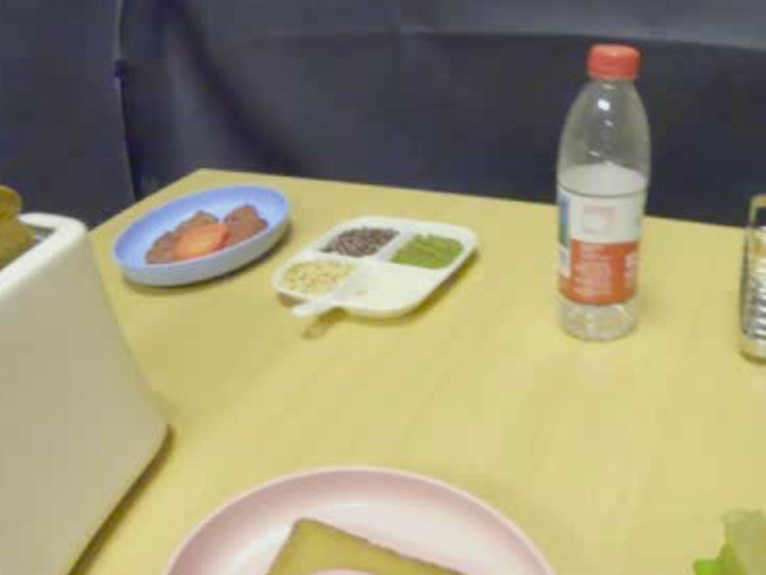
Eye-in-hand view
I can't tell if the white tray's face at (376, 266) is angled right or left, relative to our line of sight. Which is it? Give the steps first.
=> Normal (right, down, forward): [-0.16, -0.85, -0.51]
Result: Left
